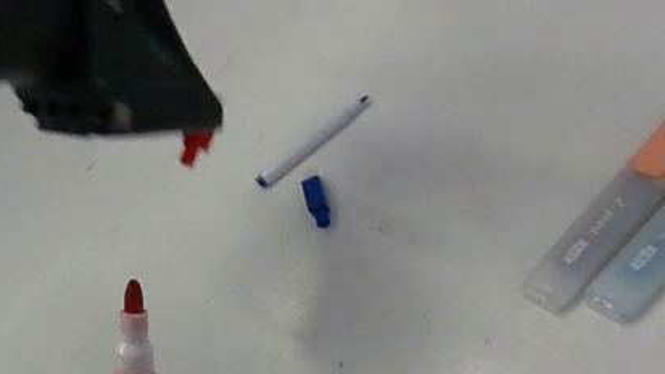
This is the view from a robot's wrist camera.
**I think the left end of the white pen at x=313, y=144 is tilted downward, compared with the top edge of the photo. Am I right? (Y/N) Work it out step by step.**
Ends: left x=260, y=187; right x=370, y=98
Result: Y

